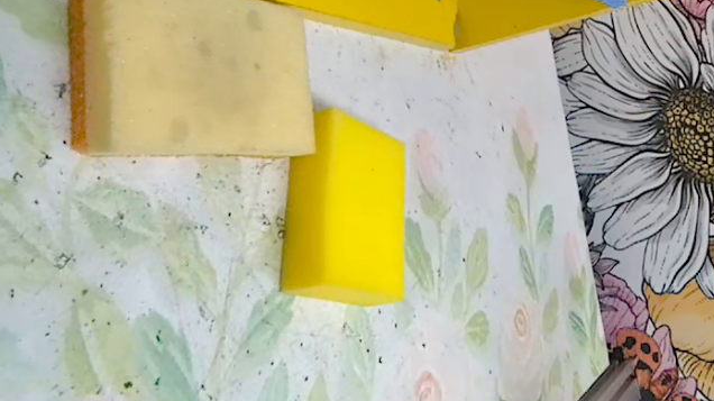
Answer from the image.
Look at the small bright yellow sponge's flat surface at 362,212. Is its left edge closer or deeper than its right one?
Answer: Closer
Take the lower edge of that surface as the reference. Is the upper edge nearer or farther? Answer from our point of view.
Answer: Farther
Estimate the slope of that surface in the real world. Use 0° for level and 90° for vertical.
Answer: 2°
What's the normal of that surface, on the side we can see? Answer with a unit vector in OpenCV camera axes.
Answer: (0.79, -0.14, -0.60)
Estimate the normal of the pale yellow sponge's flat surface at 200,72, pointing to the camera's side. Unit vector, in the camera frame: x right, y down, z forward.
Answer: (0.81, -0.13, -0.57)
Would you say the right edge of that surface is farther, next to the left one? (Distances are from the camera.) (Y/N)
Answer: Y
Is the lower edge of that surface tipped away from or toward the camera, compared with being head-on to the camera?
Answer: Toward the camera
